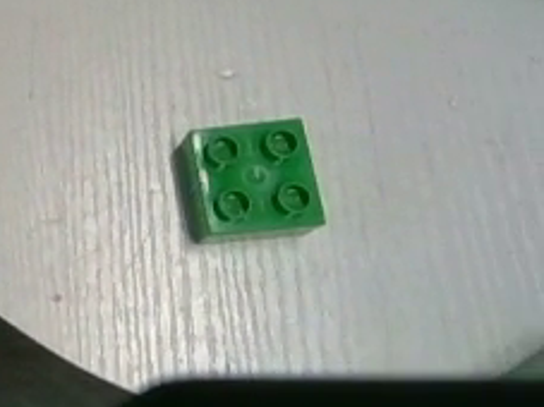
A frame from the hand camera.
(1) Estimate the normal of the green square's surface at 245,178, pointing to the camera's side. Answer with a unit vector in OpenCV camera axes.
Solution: (0.22, -0.19, -0.96)
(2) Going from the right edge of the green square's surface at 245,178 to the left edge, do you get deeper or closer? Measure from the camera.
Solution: closer
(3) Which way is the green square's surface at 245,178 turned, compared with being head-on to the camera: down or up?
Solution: up
